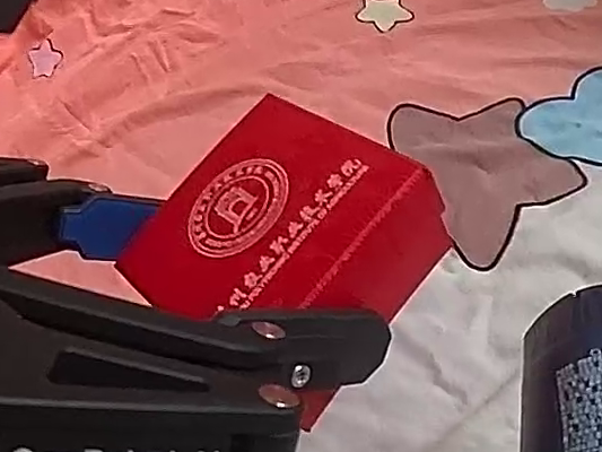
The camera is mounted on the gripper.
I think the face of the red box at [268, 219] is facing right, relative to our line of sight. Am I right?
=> no
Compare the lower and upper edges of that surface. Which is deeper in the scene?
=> upper
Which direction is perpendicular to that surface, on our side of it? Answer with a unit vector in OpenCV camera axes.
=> [-0.43, -0.55, -0.71]
